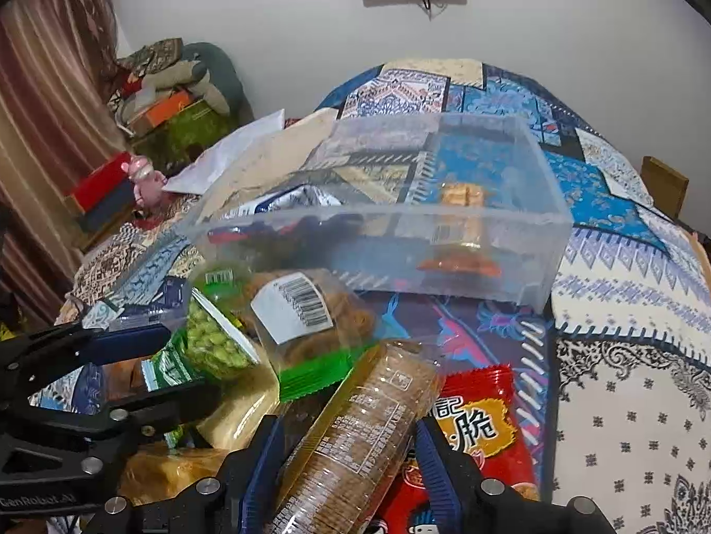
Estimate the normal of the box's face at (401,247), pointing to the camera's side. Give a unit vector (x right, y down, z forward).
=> (-0.23, 0.74, -0.64)
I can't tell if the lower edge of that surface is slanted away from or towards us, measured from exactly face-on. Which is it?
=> away from us
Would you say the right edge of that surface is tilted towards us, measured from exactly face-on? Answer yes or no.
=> yes
